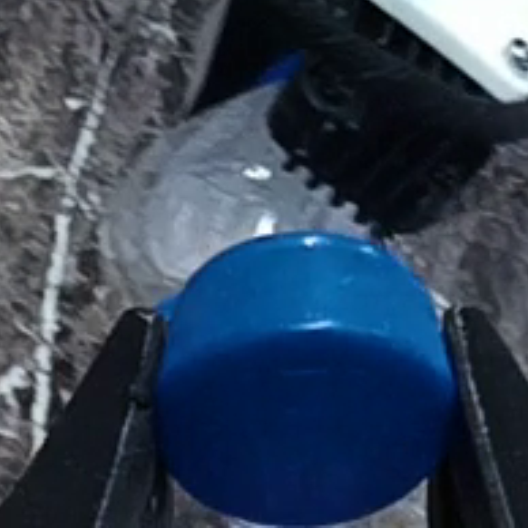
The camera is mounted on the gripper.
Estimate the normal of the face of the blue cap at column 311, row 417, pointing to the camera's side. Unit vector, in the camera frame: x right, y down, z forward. x=-0.03, y=0.46, z=-0.89
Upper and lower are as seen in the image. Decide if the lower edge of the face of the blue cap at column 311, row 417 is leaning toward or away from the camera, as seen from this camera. away from the camera
